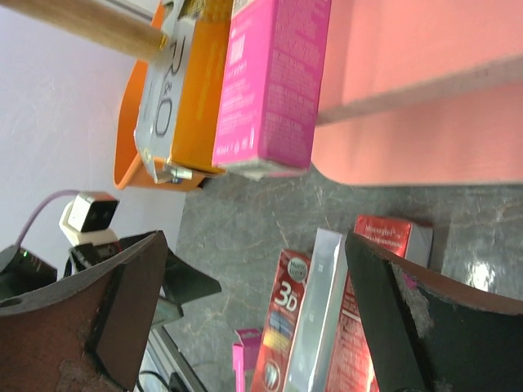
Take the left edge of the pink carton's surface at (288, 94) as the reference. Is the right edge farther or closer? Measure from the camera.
farther
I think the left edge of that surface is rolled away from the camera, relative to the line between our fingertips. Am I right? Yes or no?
no
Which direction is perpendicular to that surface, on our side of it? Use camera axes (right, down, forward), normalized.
x=0.53, y=0.01, z=-0.85
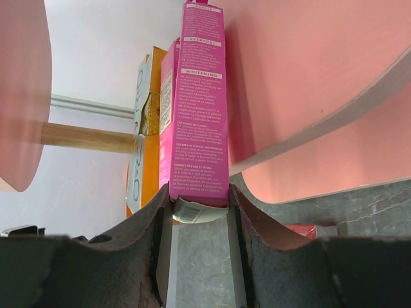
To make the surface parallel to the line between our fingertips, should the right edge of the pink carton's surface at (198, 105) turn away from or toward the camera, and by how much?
turn it 10 degrees toward the camera
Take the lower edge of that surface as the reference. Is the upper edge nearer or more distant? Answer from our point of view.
more distant
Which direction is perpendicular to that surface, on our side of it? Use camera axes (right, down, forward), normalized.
x=0.18, y=-0.41, z=-0.89
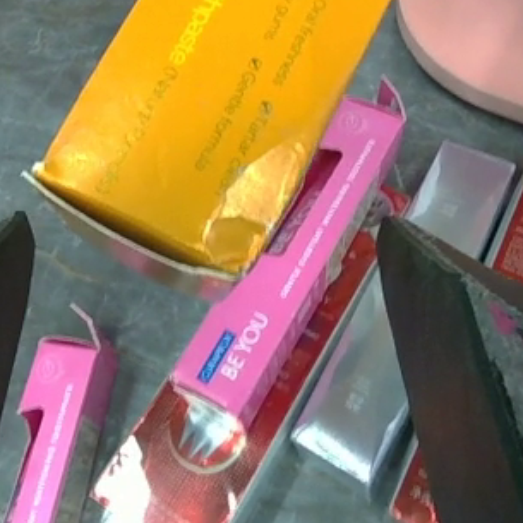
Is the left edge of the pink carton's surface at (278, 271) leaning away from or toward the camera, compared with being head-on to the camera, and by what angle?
3 degrees away from the camera
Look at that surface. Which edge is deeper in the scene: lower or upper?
the upper edge
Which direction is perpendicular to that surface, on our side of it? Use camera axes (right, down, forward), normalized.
x=-0.06, y=-0.41, z=-0.91
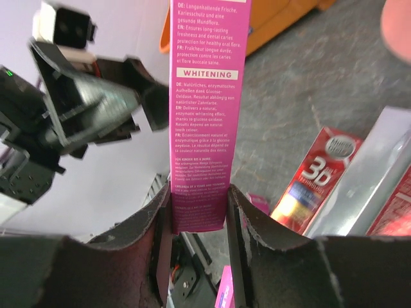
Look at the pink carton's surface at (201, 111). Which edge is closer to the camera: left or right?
the left edge
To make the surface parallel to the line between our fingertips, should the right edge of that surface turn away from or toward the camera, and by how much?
turn it 11 degrees toward the camera
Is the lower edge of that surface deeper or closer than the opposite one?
deeper
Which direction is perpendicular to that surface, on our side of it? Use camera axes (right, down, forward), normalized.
x=0.19, y=0.41, z=-0.89
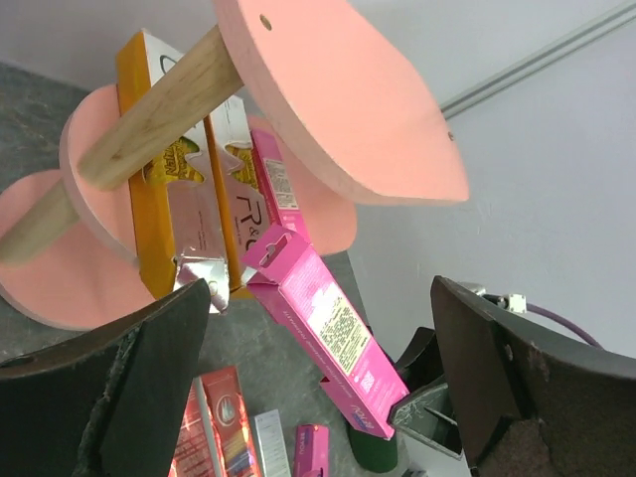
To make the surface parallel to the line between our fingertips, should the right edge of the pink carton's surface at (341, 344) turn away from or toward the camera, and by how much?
turn it 44 degrees toward the camera
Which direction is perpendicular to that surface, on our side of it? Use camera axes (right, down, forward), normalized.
x=0.68, y=-0.04, z=-0.73
